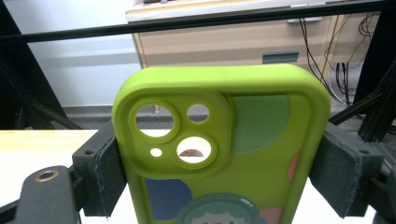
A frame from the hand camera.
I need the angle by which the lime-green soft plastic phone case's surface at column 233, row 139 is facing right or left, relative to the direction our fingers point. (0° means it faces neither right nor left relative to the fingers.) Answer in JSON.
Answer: {"direction": "right", "degrees": 1}
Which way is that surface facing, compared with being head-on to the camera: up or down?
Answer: Down.
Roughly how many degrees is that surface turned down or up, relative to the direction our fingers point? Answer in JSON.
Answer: {"direction": "down", "degrees": 8}
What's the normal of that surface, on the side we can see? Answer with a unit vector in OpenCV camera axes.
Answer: x=0.02, y=0.44, z=-0.90
